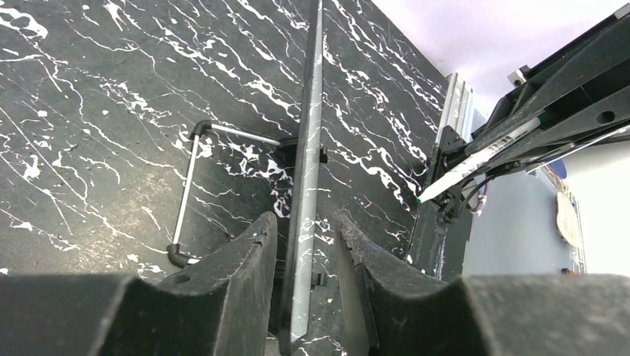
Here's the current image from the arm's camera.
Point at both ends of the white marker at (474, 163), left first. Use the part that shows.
(418, 201) and (539, 119)
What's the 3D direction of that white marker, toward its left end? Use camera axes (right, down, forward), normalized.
[-0.84, 0.51, -0.20]
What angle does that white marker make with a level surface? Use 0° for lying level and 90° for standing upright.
29°
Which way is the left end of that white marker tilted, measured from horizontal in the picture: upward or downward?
down
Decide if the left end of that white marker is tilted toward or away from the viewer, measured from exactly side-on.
toward
